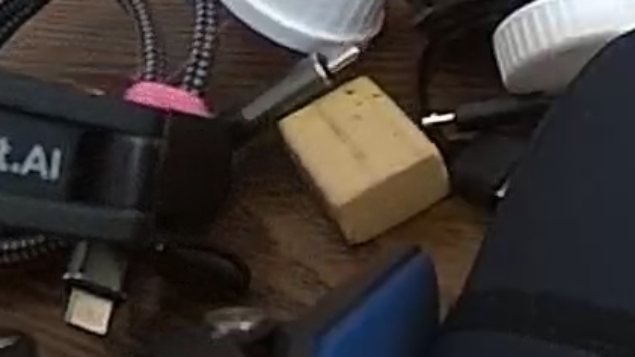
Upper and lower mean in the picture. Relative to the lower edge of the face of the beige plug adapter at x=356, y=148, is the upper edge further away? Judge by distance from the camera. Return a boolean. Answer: True
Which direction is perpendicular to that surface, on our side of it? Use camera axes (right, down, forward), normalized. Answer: x=-0.32, y=-0.68, z=-0.66
